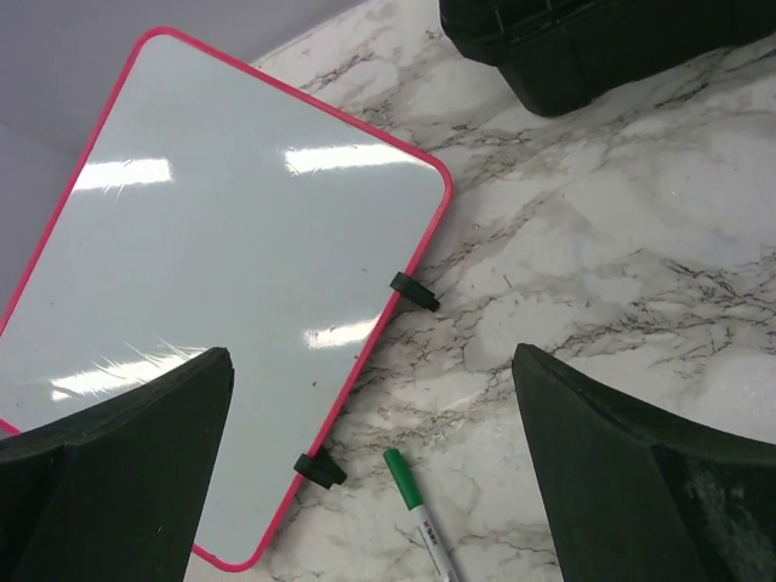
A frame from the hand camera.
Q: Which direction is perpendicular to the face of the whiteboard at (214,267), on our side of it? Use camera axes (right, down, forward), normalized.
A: [-0.12, -0.01, -0.99]
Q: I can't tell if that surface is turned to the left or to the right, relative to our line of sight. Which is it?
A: left
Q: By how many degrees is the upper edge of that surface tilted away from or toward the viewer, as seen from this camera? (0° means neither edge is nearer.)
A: 3 degrees away
